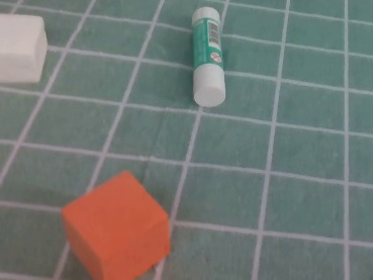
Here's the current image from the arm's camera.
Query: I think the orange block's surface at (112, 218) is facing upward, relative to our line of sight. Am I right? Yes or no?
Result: Yes.
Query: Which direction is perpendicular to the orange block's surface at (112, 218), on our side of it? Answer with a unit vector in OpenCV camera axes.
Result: [0.02, -0.61, -0.79]
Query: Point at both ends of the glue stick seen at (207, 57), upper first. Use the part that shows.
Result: (206, 7) and (209, 106)
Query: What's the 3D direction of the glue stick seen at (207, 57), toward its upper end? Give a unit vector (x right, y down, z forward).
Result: [-0.01, -0.77, 0.64]
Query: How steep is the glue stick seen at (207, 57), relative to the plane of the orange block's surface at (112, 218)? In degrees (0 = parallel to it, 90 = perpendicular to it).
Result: 2°.
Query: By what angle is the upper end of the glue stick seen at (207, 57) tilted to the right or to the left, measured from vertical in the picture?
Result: 2° left.
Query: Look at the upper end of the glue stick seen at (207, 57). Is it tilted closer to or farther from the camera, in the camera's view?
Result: Farther.
